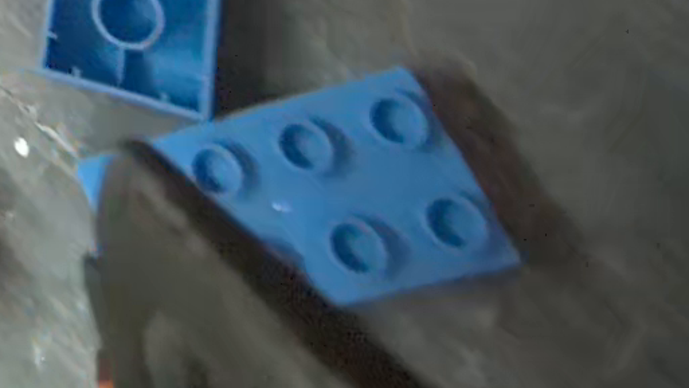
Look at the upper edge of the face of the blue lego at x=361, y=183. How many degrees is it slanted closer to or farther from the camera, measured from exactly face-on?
0°

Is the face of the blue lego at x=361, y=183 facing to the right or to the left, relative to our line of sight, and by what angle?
12° right

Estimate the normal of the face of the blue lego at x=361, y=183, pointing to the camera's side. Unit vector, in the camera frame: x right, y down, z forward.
(0.19, 0.01, -0.98)

